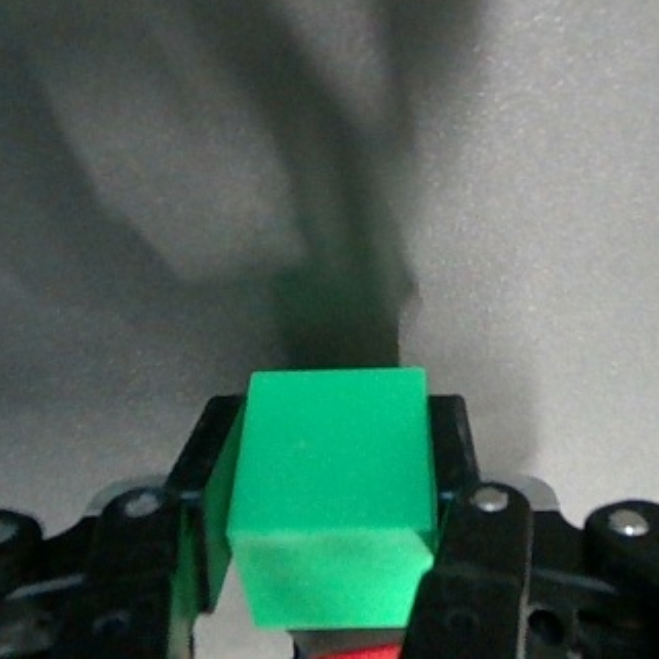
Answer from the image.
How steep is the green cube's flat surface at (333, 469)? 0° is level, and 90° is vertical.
90°

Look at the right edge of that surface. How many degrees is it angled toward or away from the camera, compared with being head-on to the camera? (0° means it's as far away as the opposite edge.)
8° toward

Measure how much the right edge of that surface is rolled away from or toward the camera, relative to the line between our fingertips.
3° toward

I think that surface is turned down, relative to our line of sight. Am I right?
no

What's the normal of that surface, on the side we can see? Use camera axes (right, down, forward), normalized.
(-0.12, -0.62, -0.78)

